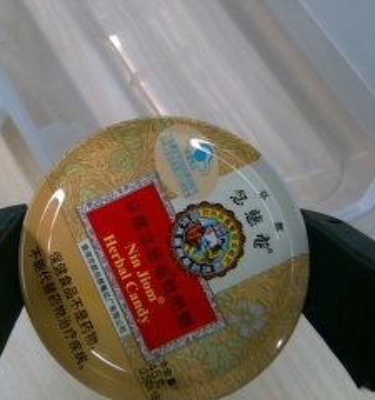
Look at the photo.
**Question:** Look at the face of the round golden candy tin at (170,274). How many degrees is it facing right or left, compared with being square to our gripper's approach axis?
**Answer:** 2 degrees left

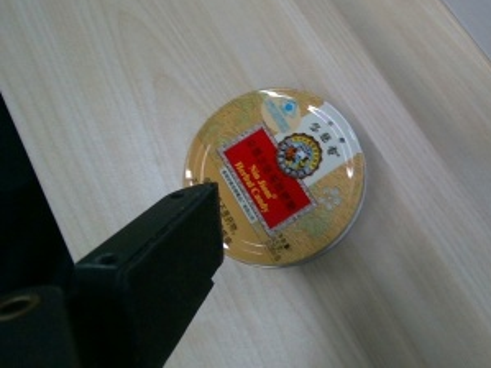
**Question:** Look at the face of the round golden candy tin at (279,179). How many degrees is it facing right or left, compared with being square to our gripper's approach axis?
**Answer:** 2 degrees left

